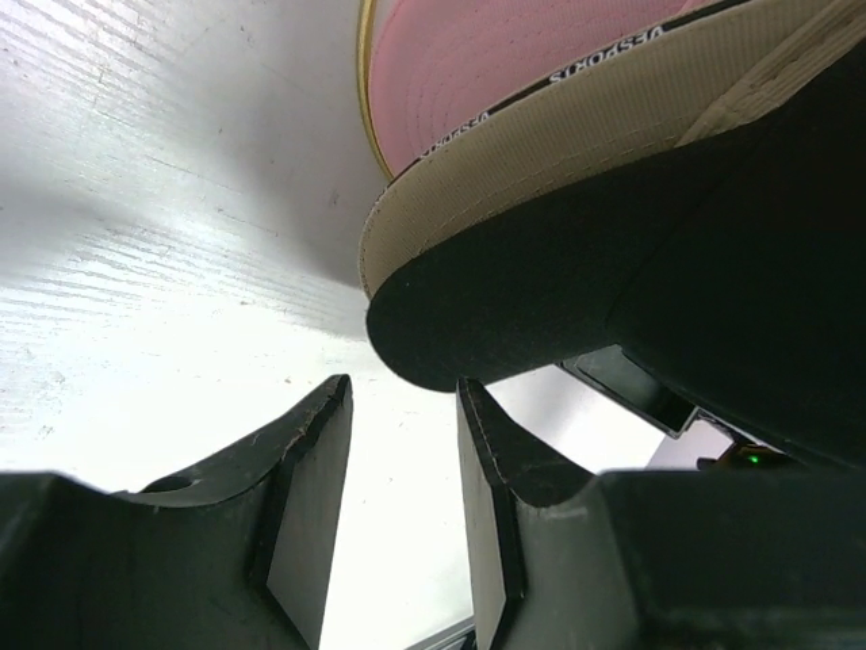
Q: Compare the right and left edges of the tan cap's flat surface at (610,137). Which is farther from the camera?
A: Left
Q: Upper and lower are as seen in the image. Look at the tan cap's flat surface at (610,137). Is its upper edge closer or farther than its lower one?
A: Closer
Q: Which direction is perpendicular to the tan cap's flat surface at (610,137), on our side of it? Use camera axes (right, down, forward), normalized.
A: [-0.46, 0.48, -0.75]
